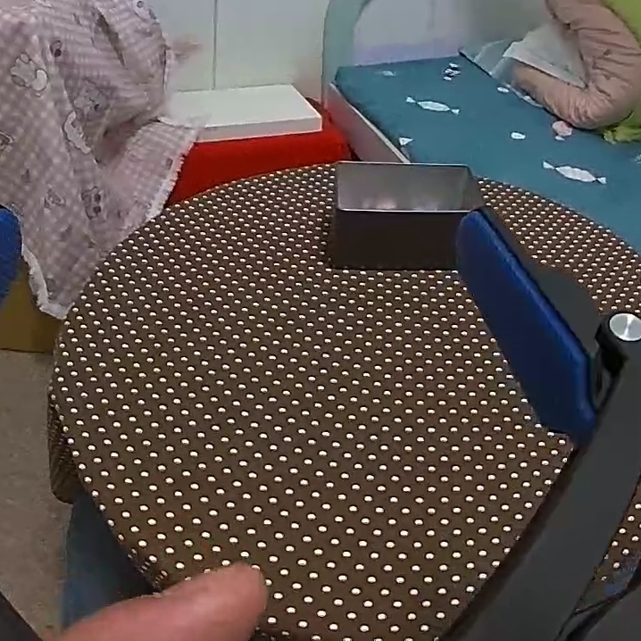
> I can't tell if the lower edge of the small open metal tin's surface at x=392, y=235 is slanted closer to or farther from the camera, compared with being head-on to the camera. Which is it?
farther from the camera
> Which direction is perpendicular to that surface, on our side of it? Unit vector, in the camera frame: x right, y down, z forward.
x=-0.02, y=0.70, z=-0.72
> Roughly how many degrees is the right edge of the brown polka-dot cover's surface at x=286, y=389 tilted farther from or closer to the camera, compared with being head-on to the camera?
4° farther from the camera
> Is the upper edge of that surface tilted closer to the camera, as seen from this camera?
no
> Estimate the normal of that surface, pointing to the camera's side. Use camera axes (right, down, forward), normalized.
x=0.08, y=-0.72, z=-0.69
